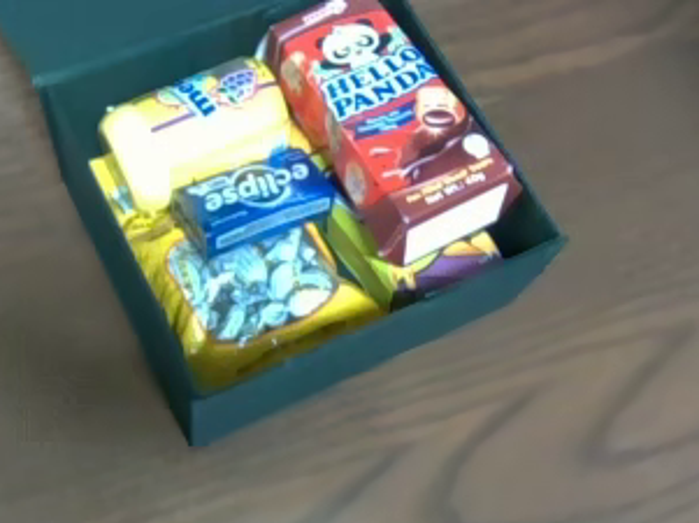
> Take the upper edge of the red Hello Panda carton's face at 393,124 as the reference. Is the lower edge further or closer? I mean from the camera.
Closer
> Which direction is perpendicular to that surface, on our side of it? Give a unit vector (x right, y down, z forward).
(0.03, -0.50, -0.87)
